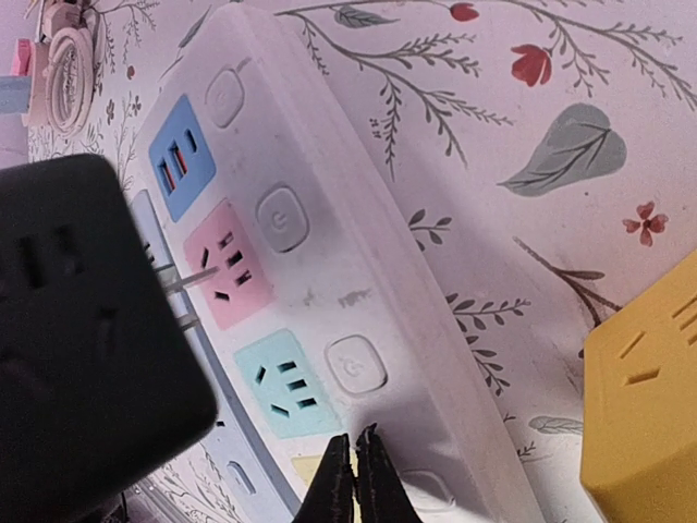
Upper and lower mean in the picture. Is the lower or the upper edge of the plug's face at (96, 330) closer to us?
The lower edge
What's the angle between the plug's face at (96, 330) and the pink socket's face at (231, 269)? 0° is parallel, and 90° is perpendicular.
88°
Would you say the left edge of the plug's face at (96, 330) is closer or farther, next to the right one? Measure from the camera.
Closer
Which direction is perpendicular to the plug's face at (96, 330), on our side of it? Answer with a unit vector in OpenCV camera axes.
[0.70, -0.37, -0.62]
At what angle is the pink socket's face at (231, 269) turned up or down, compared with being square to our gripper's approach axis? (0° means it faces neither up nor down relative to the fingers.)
11° up
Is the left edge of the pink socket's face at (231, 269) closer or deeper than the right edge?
Deeper
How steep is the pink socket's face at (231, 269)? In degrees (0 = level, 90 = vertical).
1°
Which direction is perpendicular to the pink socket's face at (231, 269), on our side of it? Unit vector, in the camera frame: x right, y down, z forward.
[-0.55, 0.22, -0.81]
